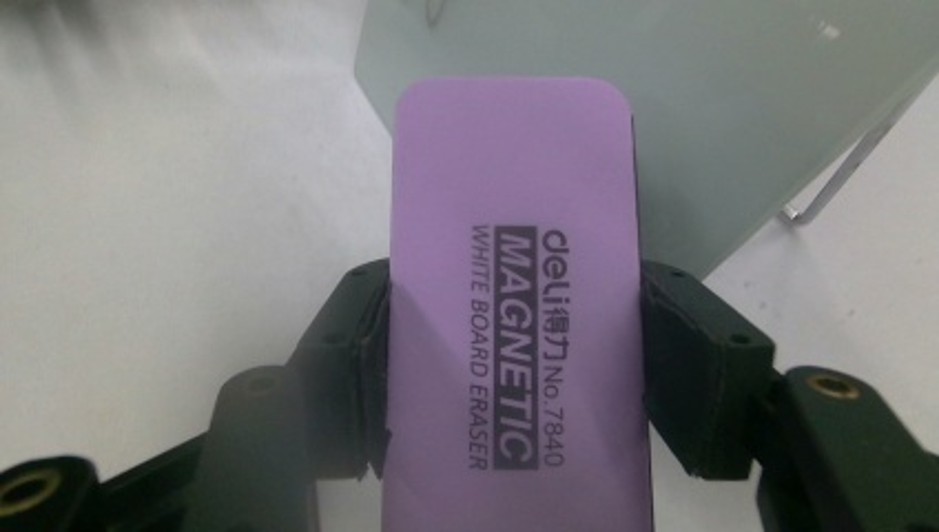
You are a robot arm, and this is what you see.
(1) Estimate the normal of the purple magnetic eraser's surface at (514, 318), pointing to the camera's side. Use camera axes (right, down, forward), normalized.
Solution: (-0.05, -0.13, -0.99)
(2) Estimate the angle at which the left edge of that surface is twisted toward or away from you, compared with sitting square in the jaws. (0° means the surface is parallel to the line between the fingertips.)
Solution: 4° away
